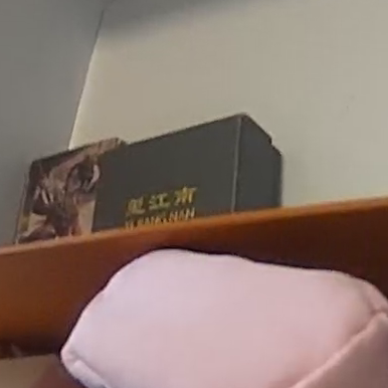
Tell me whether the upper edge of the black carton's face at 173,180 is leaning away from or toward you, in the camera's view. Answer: Away.
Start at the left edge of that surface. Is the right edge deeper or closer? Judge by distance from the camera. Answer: Closer.
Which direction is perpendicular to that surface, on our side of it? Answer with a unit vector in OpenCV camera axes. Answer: [-0.57, -0.45, -0.69]
